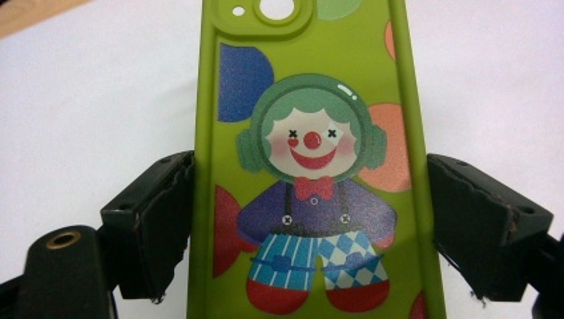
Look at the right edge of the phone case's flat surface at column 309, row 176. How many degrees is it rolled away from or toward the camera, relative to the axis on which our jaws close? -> 0°.
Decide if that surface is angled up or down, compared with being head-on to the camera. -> Up.
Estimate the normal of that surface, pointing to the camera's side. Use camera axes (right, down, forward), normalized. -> [0.01, -0.21, -0.98]
